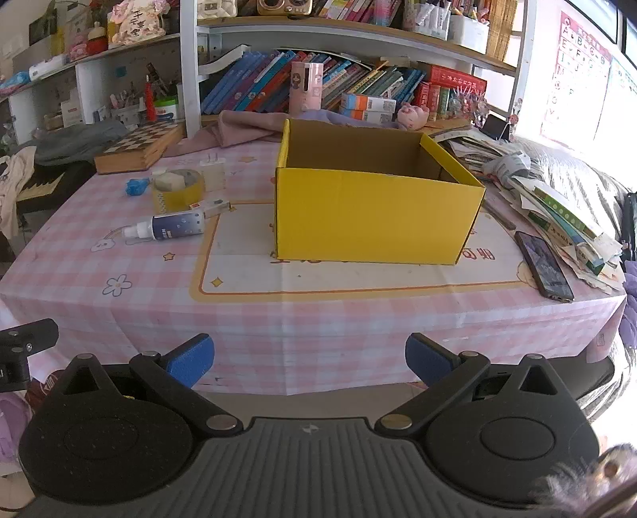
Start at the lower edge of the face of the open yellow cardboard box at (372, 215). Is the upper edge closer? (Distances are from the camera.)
yes

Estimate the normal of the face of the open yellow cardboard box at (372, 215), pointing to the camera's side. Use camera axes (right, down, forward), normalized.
[0.05, 0.66, -0.75]

